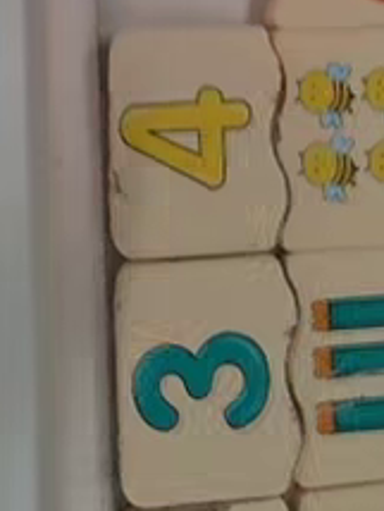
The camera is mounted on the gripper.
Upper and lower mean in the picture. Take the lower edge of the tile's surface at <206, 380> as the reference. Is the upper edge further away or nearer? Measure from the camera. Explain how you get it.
Normal (right, down, forward): x=0.20, y=0.17, z=-0.96
Result: Nearer
